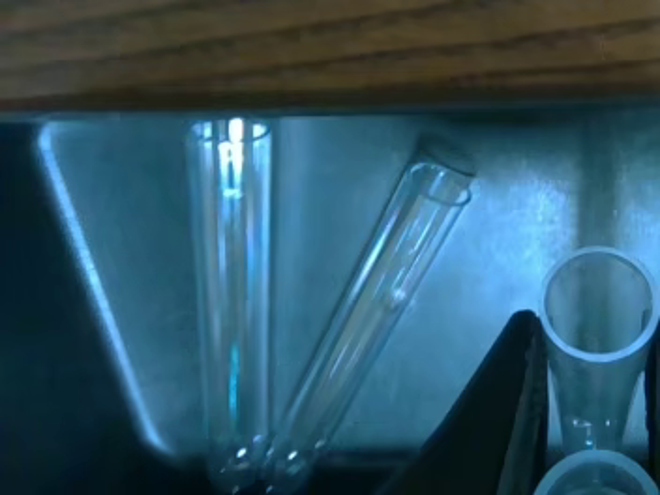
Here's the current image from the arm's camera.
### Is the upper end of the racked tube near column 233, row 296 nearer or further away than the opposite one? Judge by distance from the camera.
nearer

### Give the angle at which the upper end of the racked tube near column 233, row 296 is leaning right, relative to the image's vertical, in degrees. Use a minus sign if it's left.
0

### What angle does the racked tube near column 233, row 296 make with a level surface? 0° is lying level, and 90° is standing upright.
1°

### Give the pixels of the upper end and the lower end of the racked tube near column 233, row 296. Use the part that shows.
column 233, row 118 and column 234, row 491

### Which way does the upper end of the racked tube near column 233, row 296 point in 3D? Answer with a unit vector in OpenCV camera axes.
x=0.02, y=-0.88, z=-0.47

